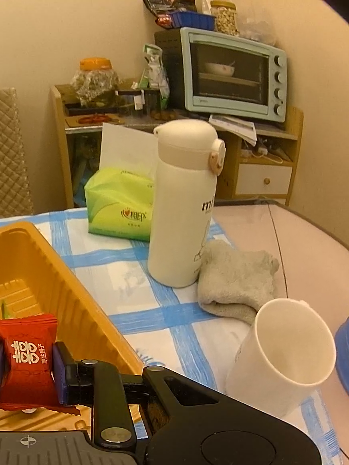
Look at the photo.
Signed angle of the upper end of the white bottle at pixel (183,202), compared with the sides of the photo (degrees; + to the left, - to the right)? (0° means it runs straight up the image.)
-7
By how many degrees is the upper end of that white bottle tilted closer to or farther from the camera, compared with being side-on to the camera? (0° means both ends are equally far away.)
Closer by 27°.
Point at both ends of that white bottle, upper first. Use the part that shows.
(190,118) and (168,286)
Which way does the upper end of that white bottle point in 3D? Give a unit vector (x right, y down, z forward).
(0.15, -0.84, -0.51)
